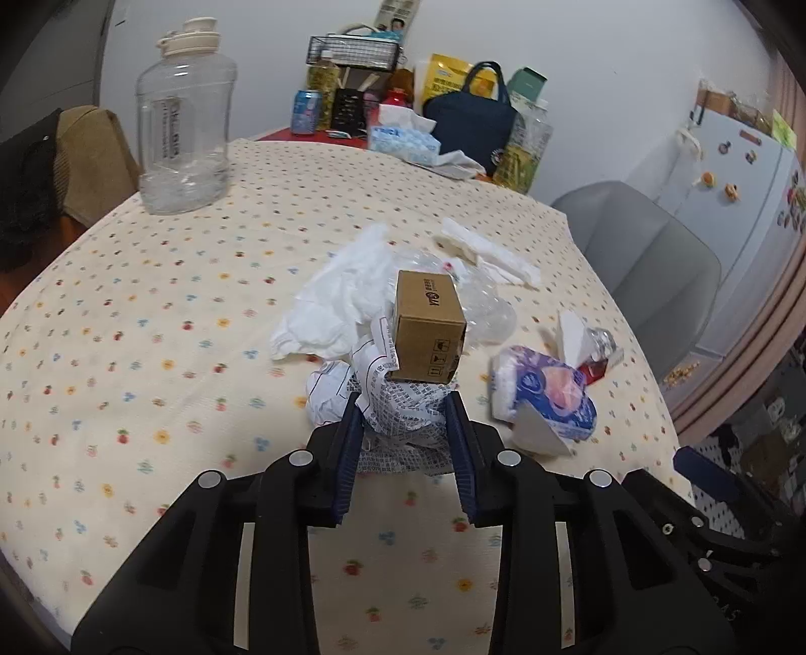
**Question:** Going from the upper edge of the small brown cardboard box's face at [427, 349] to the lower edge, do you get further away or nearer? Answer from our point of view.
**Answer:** further away

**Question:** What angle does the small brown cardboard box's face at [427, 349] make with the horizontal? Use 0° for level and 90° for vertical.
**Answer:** 78°

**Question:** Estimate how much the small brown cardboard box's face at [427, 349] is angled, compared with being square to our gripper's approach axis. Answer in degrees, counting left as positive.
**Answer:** 1

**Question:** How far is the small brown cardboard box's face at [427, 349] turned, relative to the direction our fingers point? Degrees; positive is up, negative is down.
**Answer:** -15

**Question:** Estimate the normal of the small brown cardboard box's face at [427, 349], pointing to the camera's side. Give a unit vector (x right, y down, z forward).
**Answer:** x=0.00, y=0.52, z=-0.85

